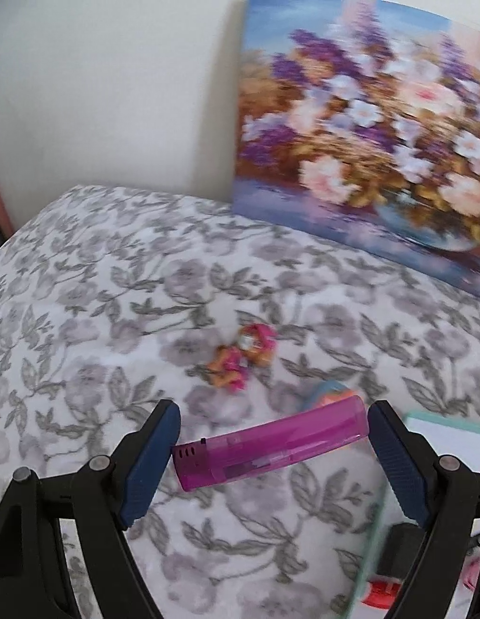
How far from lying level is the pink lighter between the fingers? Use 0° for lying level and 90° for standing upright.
0 degrees
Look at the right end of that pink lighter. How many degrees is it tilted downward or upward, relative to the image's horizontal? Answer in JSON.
{"direction": "up", "degrees": 16}
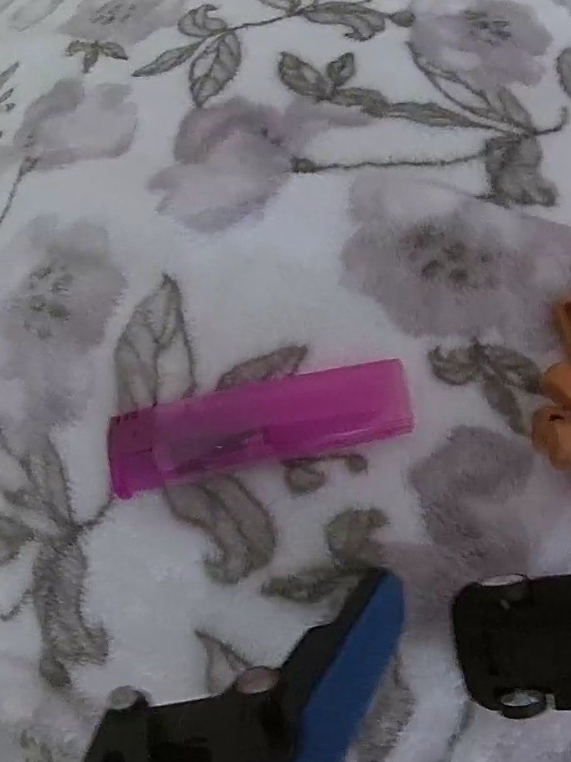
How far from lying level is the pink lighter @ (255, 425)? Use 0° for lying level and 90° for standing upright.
2 degrees
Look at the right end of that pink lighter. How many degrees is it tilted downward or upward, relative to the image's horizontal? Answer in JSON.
{"direction": "up", "degrees": 11}
